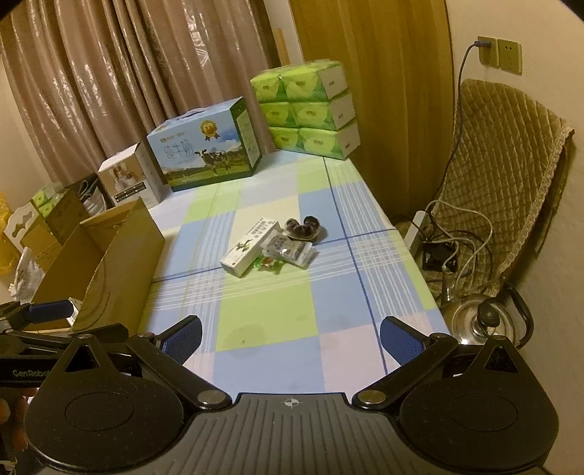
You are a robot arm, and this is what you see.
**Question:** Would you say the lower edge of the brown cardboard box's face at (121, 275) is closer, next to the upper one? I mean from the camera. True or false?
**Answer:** true

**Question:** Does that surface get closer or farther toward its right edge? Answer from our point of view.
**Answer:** farther

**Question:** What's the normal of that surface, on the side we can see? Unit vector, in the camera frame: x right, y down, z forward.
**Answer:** x=0.98, y=-0.20, z=-0.05

